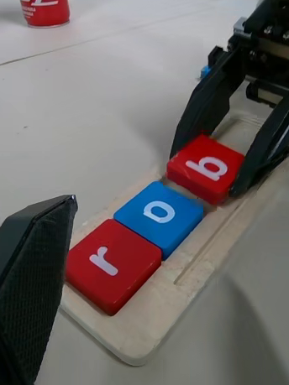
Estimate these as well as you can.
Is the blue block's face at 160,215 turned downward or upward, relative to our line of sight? Up
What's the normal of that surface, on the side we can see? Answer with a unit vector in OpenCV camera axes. x=0.01, y=-0.71, z=-0.71
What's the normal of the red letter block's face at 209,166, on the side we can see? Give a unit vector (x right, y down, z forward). x=-0.06, y=-0.62, z=-0.78
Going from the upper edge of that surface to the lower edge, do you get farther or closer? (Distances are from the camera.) Closer
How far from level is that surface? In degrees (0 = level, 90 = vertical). 9°
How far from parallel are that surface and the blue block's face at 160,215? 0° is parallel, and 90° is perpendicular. 8°
